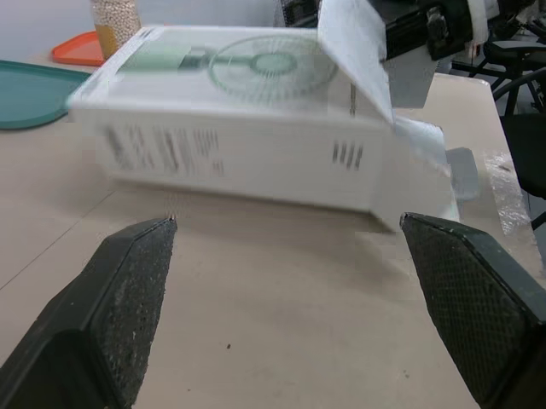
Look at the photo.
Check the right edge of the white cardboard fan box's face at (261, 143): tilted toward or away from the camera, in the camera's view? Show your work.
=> Normal (right, down, forward): [-0.20, 0.64, -0.74]
Result: toward
